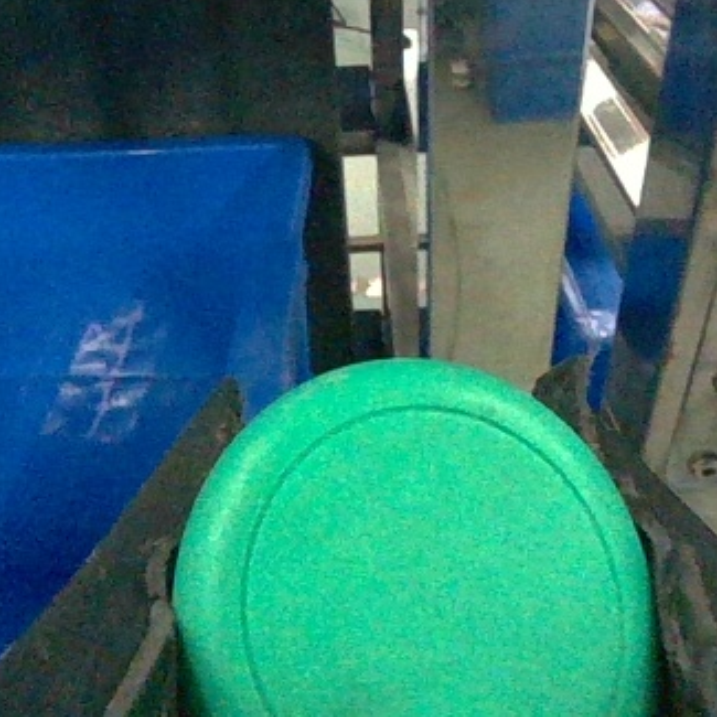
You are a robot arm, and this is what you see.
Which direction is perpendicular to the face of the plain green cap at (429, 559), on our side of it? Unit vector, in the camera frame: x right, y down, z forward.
[0.10, -0.21, -0.97]
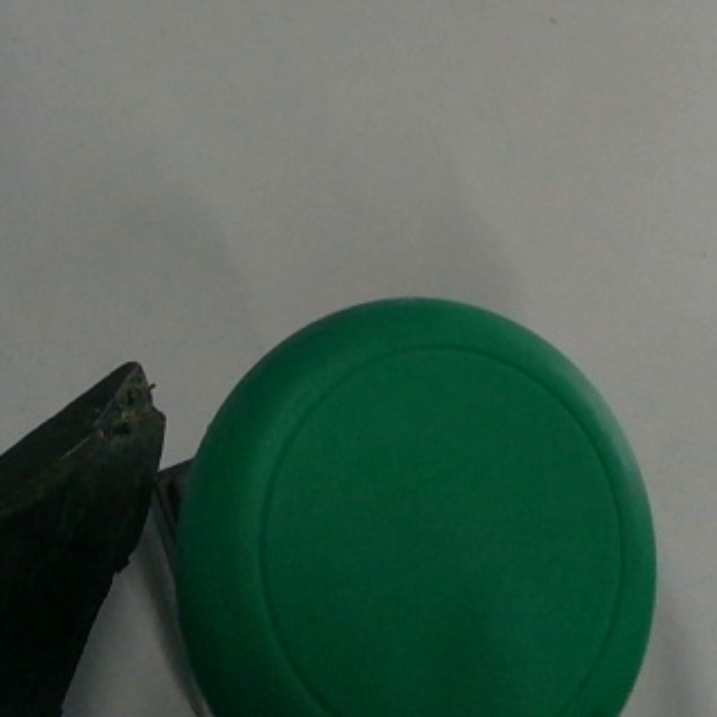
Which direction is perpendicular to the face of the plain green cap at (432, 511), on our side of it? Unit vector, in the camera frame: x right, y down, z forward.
[0.17, -0.13, -0.98]
